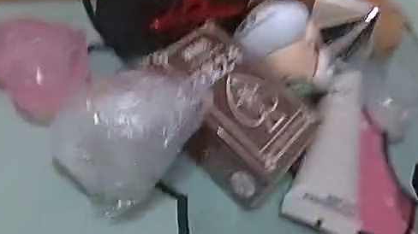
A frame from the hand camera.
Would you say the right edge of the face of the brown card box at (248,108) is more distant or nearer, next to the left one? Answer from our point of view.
More distant
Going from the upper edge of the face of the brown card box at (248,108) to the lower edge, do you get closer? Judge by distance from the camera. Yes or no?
Yes
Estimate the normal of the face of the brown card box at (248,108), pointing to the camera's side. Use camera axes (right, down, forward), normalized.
x=0.42, y=-0.55, z=-0.73
